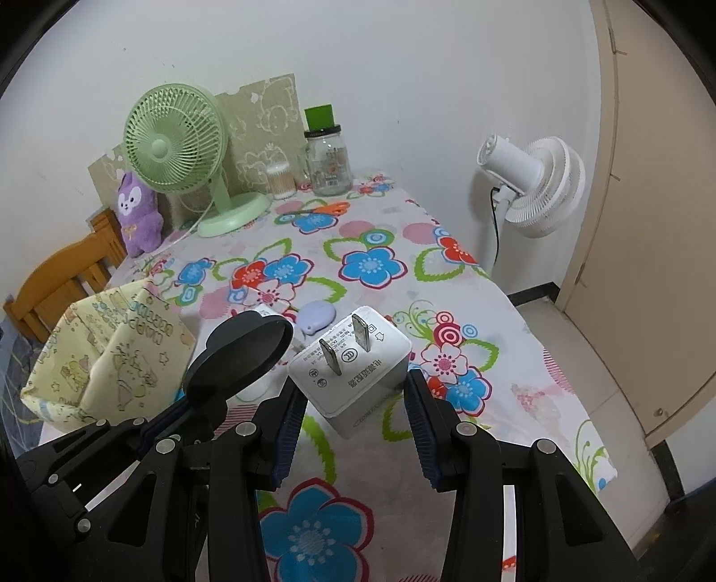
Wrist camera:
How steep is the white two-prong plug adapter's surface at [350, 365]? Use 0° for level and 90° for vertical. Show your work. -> Normal (right, down, forward): x=-0.04, y=-0.62, z=-0.78
Up: x=-0.13, y=-0.75, z=-0.65
Result: 12°
